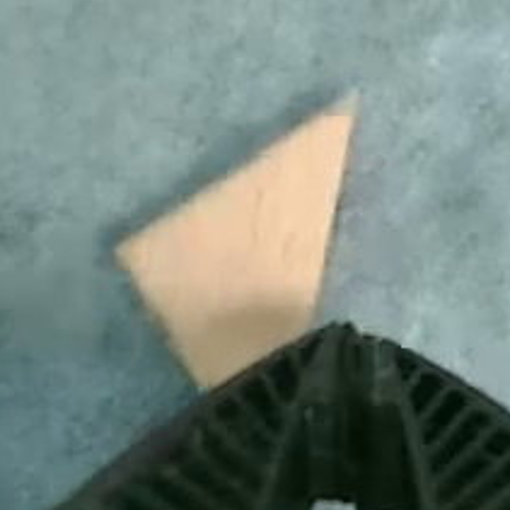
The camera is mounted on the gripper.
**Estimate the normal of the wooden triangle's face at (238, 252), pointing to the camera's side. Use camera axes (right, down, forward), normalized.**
x=-0.08, y=-0.06, z=-1.00

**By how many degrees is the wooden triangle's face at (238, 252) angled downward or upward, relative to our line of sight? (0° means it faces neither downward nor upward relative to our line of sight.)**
upward by 3 deg

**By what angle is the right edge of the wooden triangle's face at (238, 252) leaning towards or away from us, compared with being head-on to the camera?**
towards us by 5 deg

